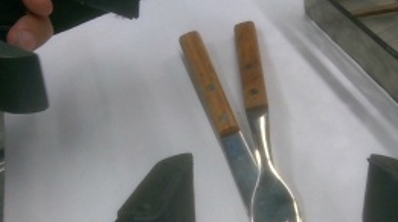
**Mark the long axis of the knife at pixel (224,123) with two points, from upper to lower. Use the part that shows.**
(184,34) and (261,206)

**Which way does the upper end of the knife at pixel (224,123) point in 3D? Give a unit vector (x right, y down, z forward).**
(-0.29, -0.73, 0.62)

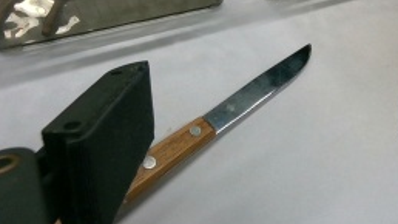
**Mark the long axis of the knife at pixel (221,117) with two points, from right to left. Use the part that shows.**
(314,50) and (117,193)

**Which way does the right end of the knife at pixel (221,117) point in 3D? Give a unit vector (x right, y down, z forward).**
(0.71, -0.47, 0.52)

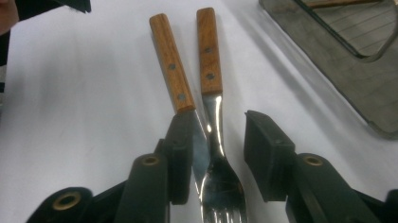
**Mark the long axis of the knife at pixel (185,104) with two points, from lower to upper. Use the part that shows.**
(213,188) and (155,15)

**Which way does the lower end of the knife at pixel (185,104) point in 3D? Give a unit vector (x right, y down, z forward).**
(0.31, 0.86, -0.41)

